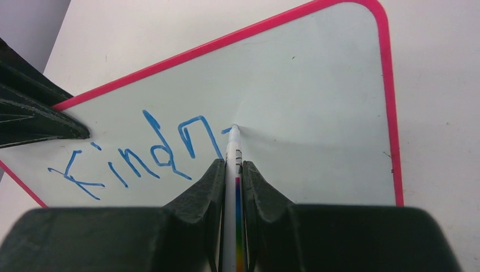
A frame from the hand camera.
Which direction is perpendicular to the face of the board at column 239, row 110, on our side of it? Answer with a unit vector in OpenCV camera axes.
x=-0.09, y=0.48, z=-0.87
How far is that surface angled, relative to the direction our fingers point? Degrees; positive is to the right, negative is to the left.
-6
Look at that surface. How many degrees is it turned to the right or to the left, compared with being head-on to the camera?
to the left by 6 deg
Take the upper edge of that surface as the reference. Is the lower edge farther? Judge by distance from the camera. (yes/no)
yes
